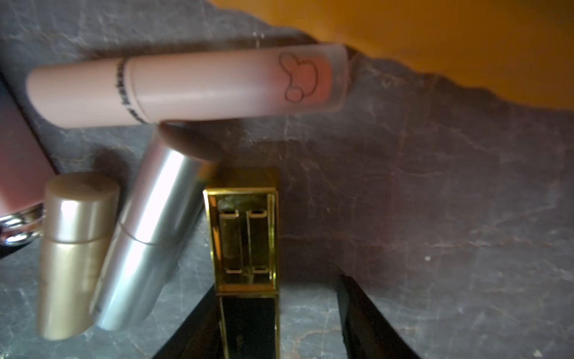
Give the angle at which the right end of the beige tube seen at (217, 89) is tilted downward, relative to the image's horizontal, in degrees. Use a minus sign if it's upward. -3
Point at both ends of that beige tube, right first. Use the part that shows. (348, 82) and (30, 100)
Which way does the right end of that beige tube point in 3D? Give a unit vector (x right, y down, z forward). (1.00, -0.06, 0.04)
